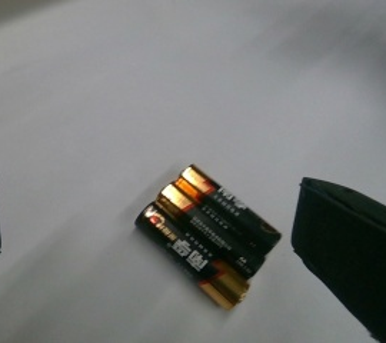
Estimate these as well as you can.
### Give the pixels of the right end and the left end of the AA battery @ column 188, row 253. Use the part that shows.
column 241, row 300 and column 142, row 211

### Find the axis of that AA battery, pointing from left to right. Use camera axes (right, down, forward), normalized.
[0.77, 0.62, -0.15]

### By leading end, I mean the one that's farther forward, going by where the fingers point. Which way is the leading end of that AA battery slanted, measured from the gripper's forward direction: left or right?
Left

